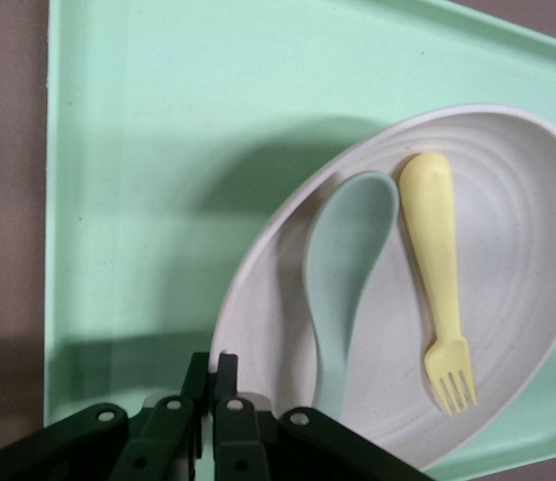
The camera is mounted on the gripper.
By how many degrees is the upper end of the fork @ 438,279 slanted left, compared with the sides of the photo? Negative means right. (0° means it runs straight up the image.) 8
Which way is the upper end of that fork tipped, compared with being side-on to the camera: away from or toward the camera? toward the camera
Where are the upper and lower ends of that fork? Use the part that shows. 421,153 and 456,414
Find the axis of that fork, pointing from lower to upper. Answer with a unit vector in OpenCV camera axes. [-0.28, -0.86, -0.42]
